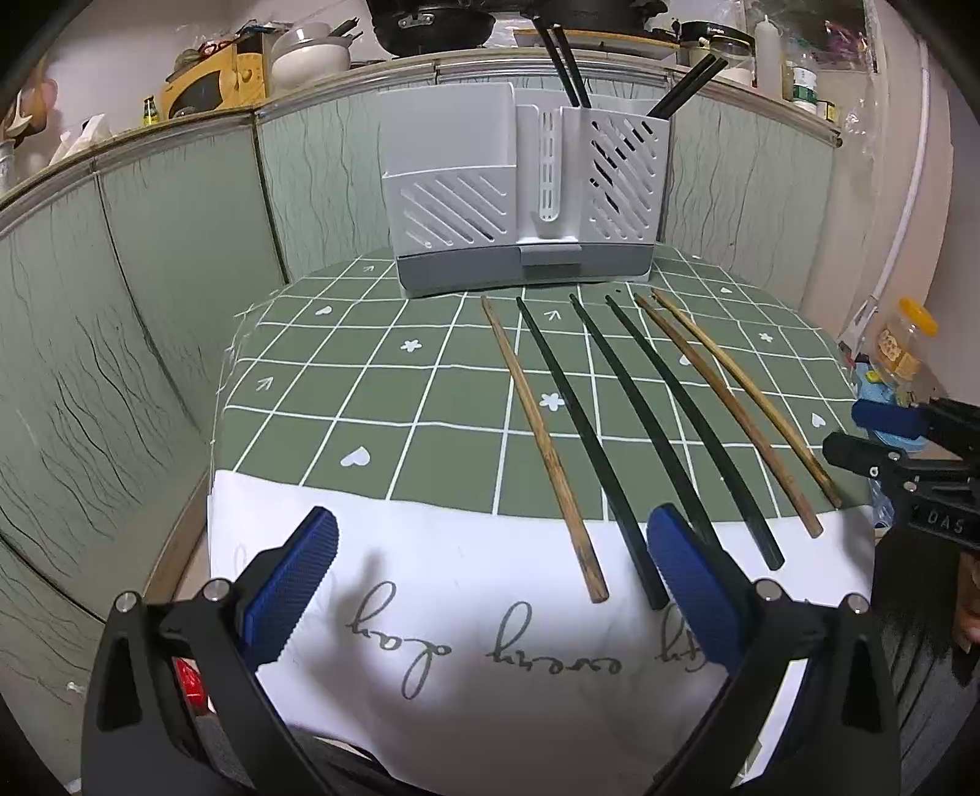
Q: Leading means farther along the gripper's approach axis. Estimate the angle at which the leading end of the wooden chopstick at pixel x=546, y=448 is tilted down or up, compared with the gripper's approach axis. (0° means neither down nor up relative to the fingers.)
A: 28° up
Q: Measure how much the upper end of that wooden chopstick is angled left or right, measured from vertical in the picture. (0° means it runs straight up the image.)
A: 21° left
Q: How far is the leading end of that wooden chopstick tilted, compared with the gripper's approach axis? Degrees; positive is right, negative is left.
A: -12
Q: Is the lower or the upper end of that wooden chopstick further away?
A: the upper end
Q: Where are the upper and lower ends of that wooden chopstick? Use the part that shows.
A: x=484, y=295 and x=603, y=601
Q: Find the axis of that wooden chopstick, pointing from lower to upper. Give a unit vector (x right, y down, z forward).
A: x=-0.19, y=-0.65, z=0.73
